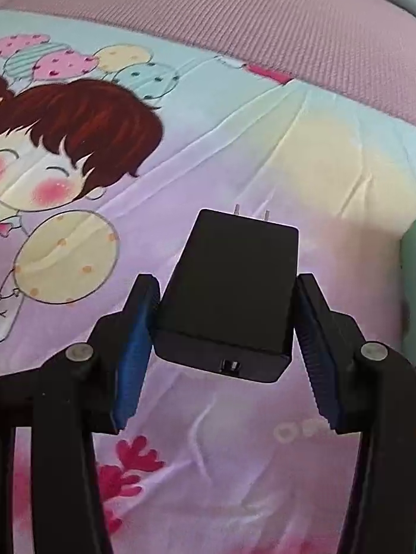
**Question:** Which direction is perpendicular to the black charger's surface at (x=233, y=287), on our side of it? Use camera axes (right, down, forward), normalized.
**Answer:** [0.09, -0.52, -0.85]

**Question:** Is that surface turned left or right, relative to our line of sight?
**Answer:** right

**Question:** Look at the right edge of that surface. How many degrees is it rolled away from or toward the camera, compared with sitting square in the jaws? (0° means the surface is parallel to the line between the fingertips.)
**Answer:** 6° away from the camera

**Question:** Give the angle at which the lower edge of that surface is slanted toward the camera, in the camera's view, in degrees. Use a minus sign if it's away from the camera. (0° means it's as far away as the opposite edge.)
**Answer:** 30

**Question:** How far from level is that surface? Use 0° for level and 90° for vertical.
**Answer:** 6°

